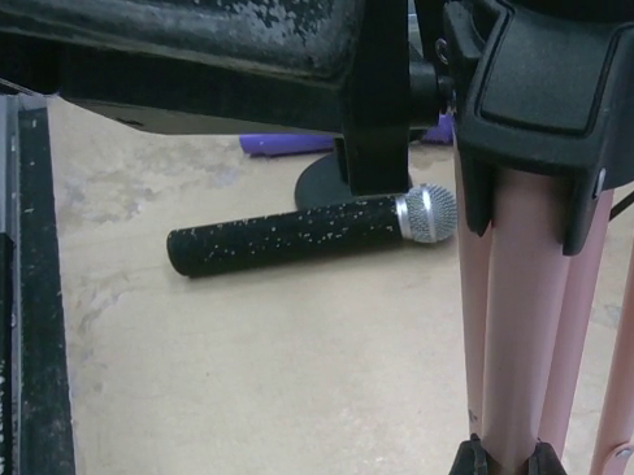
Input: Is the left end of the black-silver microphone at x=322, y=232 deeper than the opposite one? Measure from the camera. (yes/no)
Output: yes
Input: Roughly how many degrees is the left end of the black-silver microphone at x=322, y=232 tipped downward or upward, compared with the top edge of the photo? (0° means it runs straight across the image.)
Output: downward by 9°
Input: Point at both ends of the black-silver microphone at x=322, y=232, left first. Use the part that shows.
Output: x=169, y=258 and x=457, y=210
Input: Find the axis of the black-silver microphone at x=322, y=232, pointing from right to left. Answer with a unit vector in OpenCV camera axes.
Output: x=-0.96, y=0.19, z=0.20
